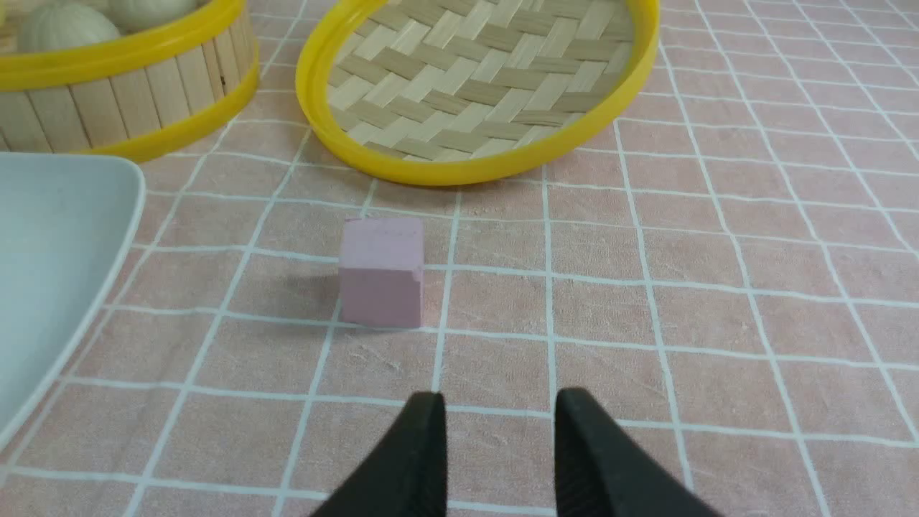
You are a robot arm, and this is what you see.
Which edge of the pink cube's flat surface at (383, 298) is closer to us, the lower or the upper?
The upper edge
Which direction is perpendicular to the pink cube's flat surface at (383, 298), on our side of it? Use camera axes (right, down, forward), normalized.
(-0.03, 0.65, -0.76)
